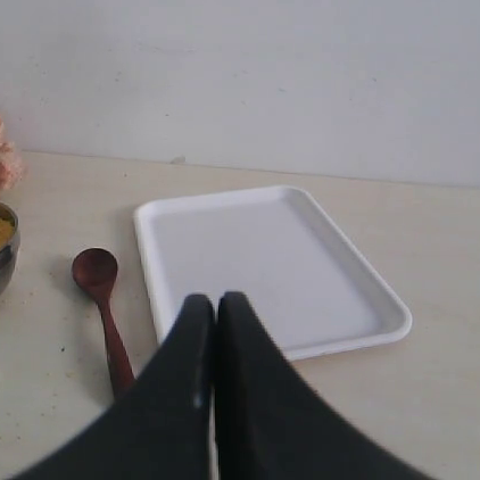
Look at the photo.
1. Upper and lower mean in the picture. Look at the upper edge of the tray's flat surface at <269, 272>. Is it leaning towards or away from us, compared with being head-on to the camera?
away
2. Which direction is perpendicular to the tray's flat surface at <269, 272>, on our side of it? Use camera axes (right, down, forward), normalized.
x=0.03, y=-0.85, z=-0.52
